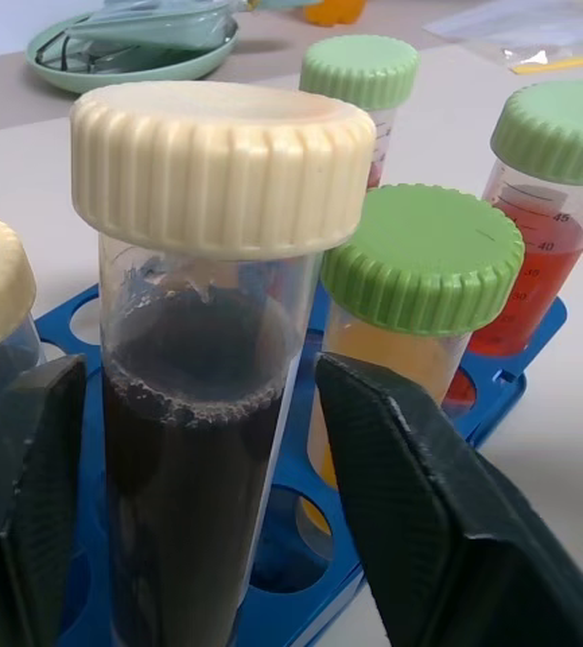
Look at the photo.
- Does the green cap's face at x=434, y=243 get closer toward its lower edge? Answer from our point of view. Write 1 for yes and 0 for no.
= 1
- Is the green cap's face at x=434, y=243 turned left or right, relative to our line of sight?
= right
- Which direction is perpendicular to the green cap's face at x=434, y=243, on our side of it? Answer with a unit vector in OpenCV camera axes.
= (0.11, -0.71, -0.70)
